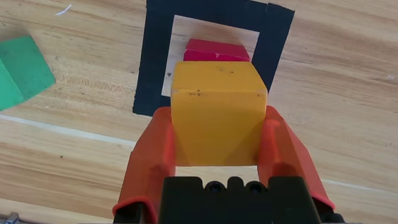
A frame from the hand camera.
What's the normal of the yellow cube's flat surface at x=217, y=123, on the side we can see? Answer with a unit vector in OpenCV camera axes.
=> (0.00, 0.46, -0.89)
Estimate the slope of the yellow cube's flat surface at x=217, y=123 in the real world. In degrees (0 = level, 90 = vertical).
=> 4 degrees.
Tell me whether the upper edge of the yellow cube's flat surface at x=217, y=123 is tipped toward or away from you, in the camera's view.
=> Toward.
